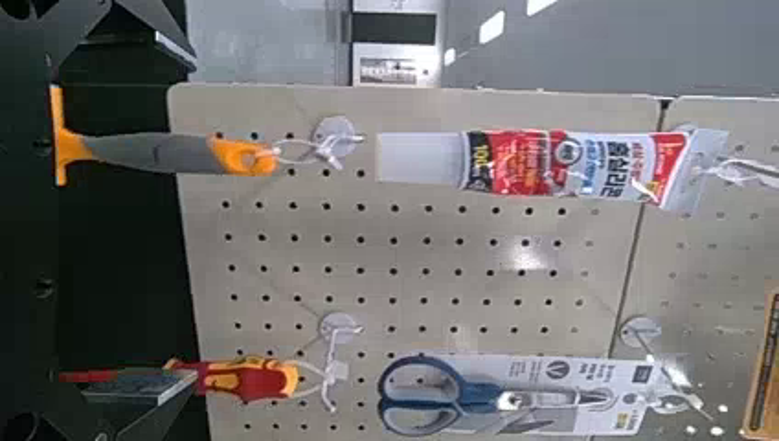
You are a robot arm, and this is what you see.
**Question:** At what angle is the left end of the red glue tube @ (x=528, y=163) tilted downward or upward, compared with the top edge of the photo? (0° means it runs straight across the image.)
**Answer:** upward by 2°

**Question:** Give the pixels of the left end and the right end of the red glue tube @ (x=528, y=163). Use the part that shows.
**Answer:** (x=377, y=157) and (x=720, y=171)

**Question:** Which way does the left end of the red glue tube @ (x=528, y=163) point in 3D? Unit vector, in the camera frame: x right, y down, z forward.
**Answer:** x=-1.00, y=-0.03, z=-0.03

